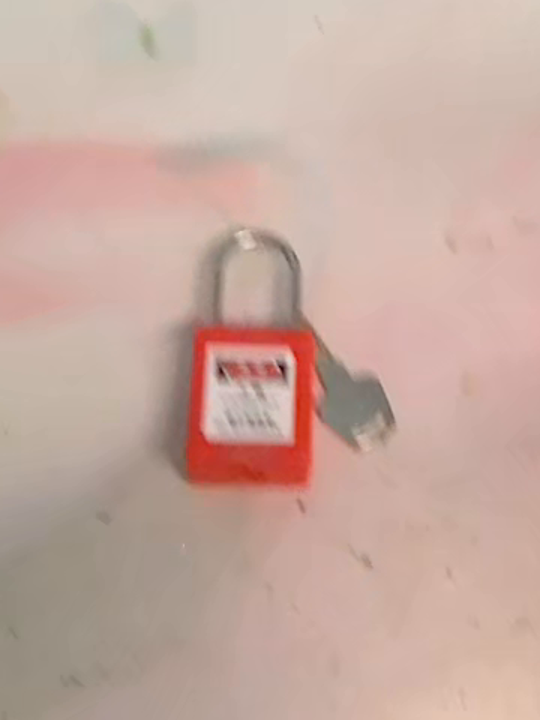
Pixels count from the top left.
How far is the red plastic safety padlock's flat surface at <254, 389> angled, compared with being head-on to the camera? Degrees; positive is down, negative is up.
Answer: -28
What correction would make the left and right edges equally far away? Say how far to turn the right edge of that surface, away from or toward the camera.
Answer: turn it away from the camera by 1 degree
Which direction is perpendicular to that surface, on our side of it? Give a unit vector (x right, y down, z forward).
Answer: [0.00, -0.50, -0.87]
